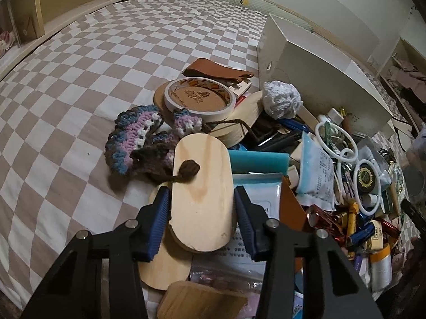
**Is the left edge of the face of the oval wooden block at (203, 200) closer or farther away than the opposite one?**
closer

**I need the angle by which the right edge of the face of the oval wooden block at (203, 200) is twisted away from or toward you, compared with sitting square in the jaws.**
away from me by 8 deg

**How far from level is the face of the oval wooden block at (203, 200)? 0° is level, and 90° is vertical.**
5 deg

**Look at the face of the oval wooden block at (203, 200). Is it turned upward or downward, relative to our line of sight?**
upward

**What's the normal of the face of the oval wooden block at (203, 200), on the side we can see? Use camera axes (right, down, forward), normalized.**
x=0.22, y=-0.52, z=-0.83

